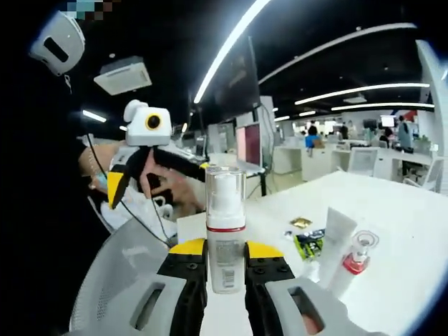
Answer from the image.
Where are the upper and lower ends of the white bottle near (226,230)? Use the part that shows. (225,166) and (226,293)
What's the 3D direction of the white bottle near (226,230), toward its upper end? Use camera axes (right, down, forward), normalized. x=-0.01, y=-1.00, z=-0.09
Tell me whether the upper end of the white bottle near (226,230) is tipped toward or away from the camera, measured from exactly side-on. toward
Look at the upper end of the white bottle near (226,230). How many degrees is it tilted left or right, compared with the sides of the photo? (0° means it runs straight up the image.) 1° left
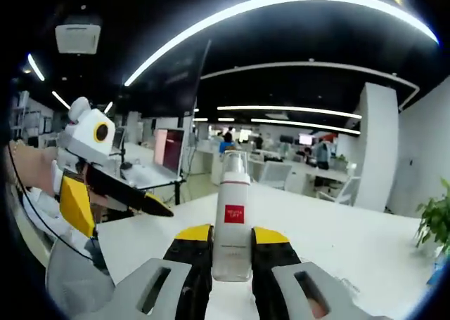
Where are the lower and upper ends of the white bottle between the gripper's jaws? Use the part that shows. (232,281) and (234,151)
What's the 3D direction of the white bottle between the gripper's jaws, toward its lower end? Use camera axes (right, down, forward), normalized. x=-0.06, y=0.76, z=-0.65
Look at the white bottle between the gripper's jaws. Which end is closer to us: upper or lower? lower
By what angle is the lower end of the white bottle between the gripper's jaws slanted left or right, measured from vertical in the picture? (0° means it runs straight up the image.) 1° left
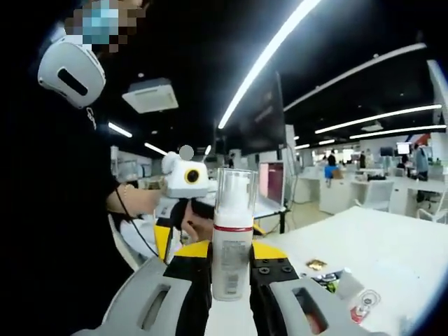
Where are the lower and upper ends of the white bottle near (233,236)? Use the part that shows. (228,301) and (237,169)
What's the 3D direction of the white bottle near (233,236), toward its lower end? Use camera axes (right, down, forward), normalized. x=-0.06, y=0.99, z=-0.12
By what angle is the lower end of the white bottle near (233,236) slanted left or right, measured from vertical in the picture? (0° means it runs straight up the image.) 4° left
